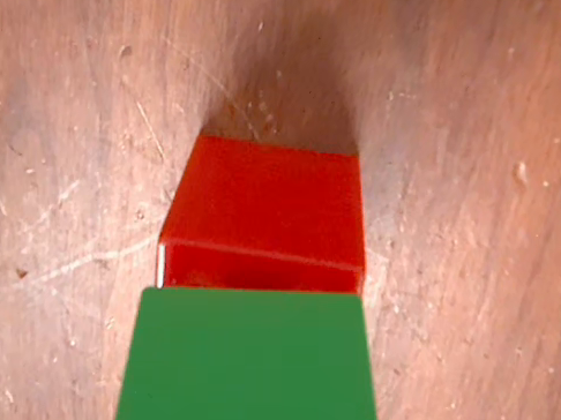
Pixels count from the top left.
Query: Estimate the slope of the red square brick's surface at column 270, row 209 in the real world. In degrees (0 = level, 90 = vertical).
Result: 88°
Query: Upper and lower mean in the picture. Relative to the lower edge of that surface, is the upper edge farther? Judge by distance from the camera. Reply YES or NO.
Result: YES
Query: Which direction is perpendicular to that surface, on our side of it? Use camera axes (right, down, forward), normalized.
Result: [0.13, -0.86, -0.49]
